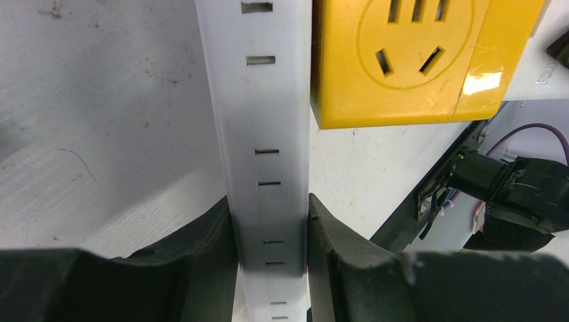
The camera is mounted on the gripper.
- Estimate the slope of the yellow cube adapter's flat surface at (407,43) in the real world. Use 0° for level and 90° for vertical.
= 38°
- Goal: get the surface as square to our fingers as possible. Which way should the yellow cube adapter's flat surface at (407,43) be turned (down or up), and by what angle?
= Turn it down by 19°
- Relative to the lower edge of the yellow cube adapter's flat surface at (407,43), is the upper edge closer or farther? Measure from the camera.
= Closer
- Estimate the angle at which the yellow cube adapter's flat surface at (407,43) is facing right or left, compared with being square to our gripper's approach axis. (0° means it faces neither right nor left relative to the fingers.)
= Right by 2°
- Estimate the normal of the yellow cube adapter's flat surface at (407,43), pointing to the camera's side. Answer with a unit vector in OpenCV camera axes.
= [0.02, 0.51, -0.86]
